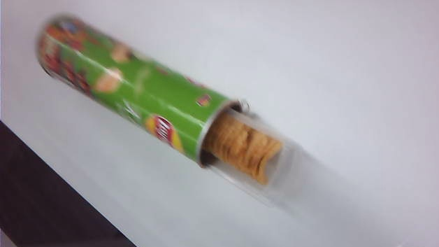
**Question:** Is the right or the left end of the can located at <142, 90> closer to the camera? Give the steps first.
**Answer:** Ends: right <225, 137>; left <41, 32>
Axis, left to right (right, down, forward): x=0.82, y=0.45, z=-0.37
Result: right

